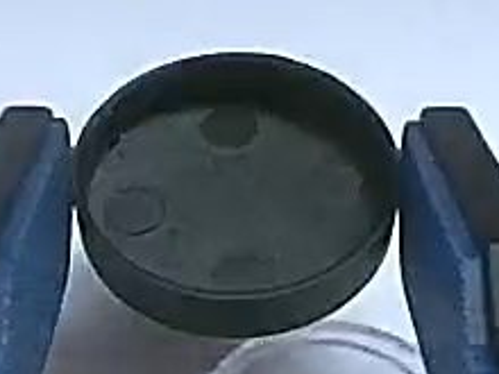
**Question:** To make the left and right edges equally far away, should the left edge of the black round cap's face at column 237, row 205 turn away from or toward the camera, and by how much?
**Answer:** Turn it toward the camera by 2°

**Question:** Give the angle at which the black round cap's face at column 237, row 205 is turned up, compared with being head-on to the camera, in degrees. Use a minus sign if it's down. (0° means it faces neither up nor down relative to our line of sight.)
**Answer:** 31

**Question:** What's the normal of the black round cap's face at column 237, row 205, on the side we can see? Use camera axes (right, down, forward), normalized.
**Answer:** (-0.03, -0.53, -0.85)

